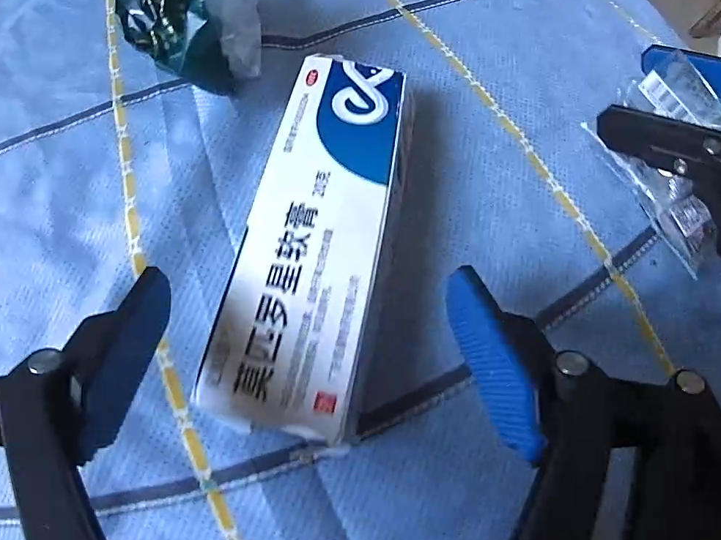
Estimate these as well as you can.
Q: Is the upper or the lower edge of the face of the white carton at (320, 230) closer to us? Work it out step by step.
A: Normal (right, down, forward): (0.09, -0.39, -0.92)
Result: Lower
